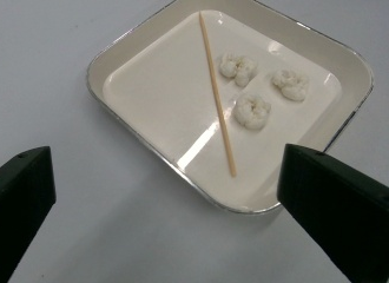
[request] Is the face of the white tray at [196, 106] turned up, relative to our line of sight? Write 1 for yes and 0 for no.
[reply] 1
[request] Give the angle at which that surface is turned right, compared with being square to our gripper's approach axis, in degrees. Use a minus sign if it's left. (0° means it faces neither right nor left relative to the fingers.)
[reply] -4
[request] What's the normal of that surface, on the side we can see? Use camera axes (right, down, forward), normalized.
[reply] x=0.15, y=-0.45, z=-0.88
